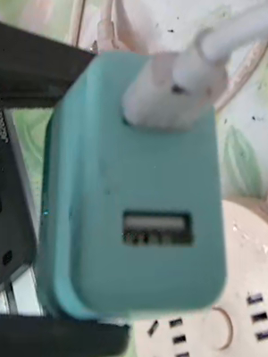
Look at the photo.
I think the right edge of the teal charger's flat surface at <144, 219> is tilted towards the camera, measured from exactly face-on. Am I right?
no
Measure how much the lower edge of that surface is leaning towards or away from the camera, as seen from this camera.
6° towards
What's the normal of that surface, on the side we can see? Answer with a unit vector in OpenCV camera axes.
[0.25, -0.14, -0.96]
